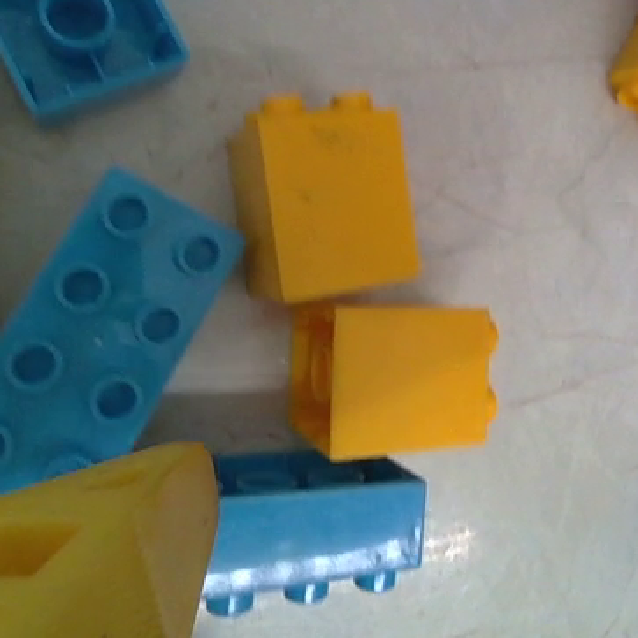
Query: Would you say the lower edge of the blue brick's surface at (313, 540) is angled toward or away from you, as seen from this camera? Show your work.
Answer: Normal (right, down, forward): x=0.31, y=0.11, z=-0.94
Result: Away
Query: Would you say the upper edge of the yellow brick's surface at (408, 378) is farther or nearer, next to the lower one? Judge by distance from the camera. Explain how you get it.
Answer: Normal (right, down, forward): x=0.31, y=0.07, z=-0.95
Result: Nearer
